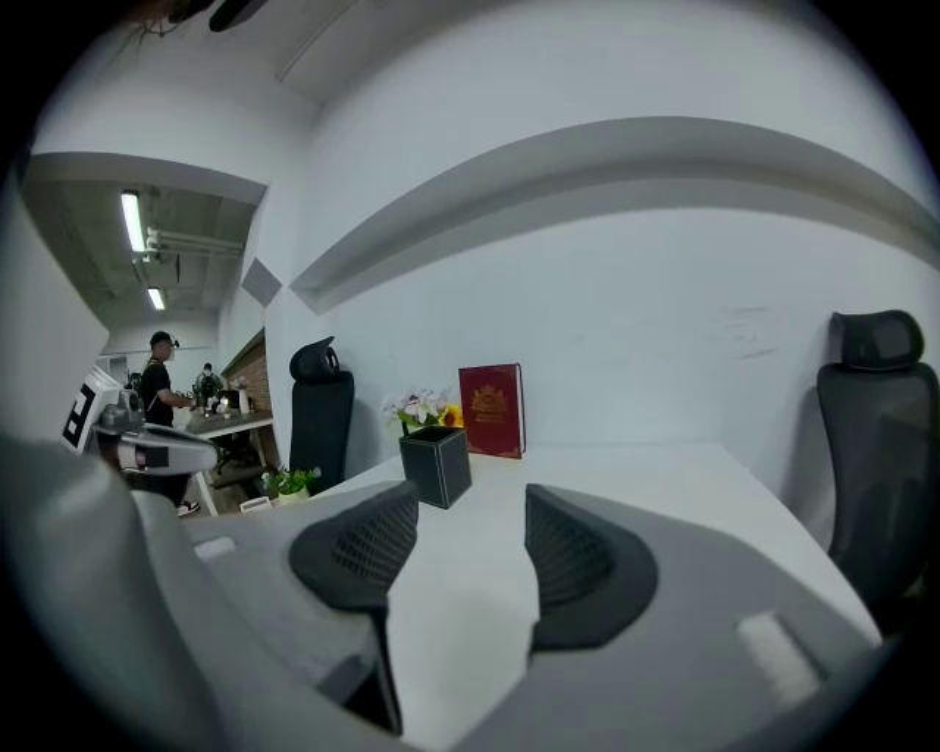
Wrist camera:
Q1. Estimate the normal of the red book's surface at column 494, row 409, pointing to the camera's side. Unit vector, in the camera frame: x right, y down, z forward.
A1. x=-0.54, y=0.08, z=-0.84

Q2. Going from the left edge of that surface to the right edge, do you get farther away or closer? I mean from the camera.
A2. Closer

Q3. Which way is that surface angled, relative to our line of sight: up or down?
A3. Down

